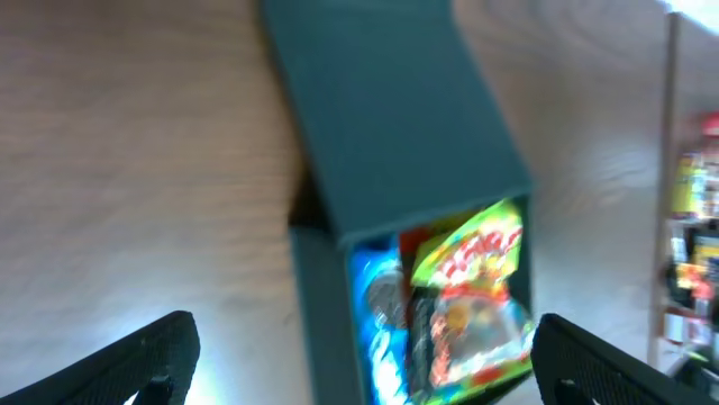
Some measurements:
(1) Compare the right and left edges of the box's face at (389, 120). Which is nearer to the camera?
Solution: the left edge
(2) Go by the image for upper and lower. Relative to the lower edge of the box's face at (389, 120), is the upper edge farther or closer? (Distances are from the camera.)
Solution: farther
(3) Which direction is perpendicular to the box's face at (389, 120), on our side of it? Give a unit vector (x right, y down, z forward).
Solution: x=0.42, y=-0.39, z=-0.82
